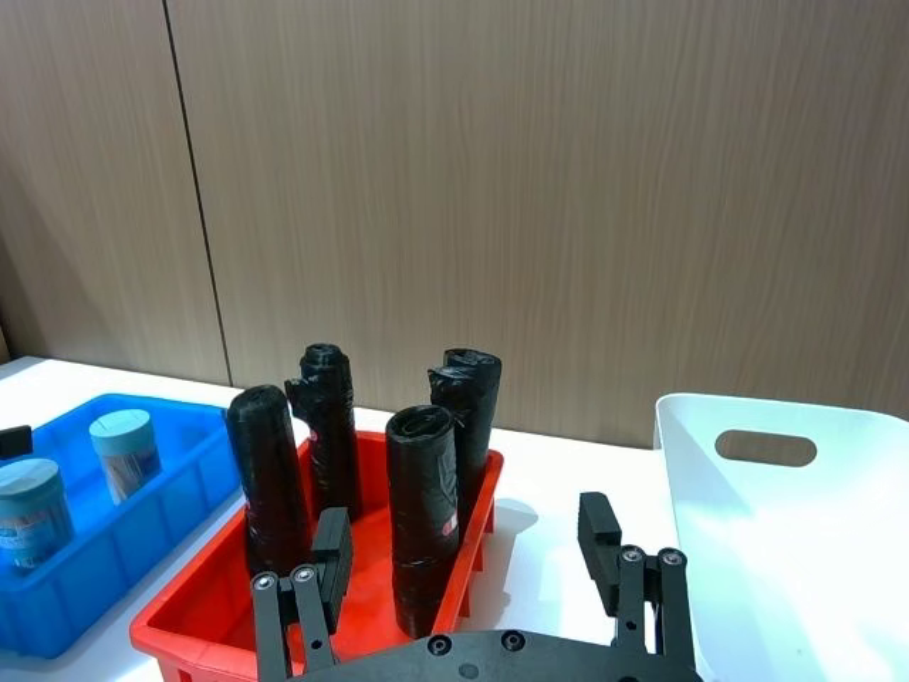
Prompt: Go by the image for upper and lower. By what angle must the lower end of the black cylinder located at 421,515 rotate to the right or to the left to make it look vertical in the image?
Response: turn it 1 degree to the right

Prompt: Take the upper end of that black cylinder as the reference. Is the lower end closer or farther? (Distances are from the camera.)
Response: farther

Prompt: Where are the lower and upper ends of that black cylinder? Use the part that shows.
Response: 420,637 and 422,405

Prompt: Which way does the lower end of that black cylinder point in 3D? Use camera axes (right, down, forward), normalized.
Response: x=-0.03, y=0.93, z=0.37

